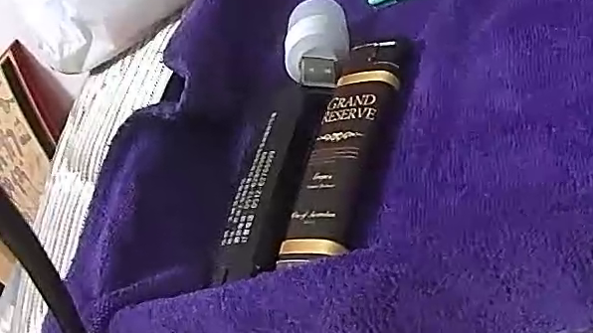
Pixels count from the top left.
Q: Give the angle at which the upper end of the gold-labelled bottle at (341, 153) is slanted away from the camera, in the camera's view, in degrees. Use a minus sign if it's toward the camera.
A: 32
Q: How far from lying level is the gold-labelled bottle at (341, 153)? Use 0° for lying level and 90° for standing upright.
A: 1 degree
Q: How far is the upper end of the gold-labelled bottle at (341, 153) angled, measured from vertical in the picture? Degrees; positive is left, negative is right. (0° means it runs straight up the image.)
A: -18
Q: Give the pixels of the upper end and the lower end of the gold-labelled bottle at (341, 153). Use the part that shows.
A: (386, 32) and (308, 278)
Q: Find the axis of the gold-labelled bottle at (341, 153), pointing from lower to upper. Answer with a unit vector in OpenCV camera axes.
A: (0.31, -0.82, 0.48)
